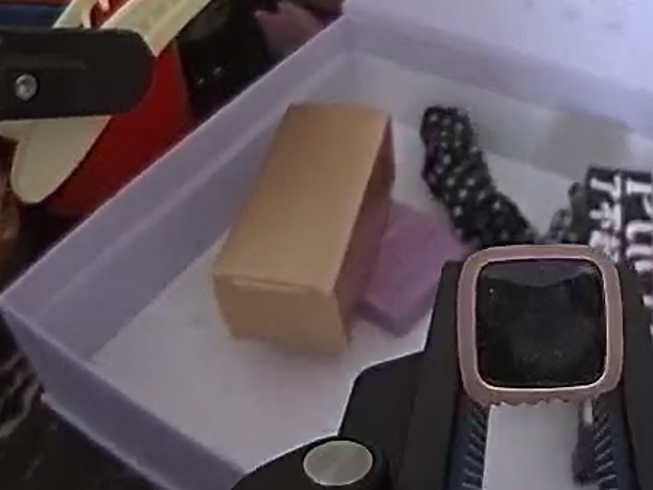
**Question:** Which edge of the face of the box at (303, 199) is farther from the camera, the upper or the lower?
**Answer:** the upper edge

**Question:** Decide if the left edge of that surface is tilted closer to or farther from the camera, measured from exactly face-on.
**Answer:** farther from the camera

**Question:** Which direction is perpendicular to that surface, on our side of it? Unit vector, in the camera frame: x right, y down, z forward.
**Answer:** x=-0.13, y=-0.68, z=-0.72

